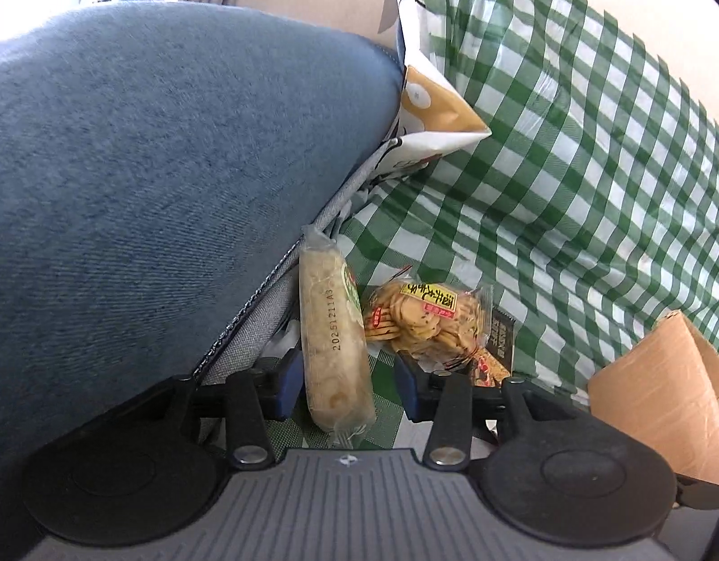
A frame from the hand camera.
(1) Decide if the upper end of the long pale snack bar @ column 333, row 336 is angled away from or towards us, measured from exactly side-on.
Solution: Away from us
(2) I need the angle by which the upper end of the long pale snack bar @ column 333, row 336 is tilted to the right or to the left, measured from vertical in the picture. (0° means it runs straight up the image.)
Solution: 8 degrees to the left
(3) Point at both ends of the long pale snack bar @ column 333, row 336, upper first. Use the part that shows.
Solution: column 319, row 223 and column 349, row 448
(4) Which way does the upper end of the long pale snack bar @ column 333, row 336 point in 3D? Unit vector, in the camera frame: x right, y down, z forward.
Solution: [-0.16, -0.72, 0.67]
